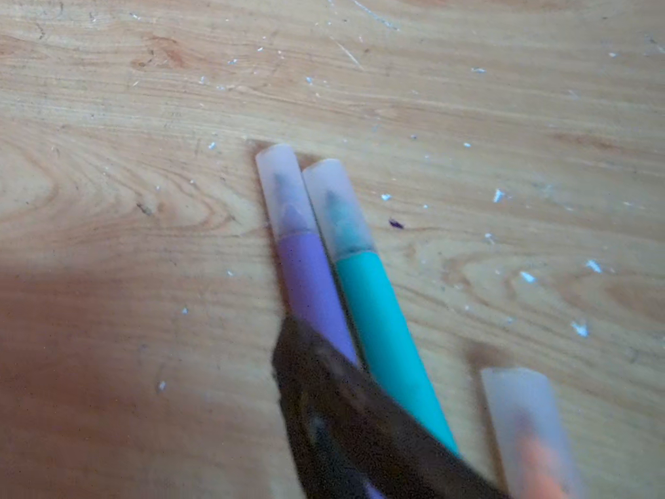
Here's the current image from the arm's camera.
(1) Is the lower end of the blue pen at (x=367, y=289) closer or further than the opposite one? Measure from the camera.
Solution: closer
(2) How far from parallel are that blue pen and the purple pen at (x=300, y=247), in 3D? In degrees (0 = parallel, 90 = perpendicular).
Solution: 0 degrees
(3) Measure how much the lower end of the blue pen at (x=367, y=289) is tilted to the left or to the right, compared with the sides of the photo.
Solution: right by 22 degrees
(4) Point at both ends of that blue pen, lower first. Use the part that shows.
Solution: (x=433, y=453) and (x=317, y=162)
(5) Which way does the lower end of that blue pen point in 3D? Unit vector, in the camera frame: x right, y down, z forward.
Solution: [0.25, 0.90, -0.36]
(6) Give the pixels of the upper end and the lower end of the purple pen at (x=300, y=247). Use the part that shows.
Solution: (x=267, y=147) and (x=338, y=366)
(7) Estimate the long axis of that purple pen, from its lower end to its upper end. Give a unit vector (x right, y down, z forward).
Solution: [-0.25, -0.90, 0.36]
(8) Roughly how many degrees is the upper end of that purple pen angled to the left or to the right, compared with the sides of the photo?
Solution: left by 18 degrees
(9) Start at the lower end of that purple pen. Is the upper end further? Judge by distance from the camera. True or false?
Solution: true
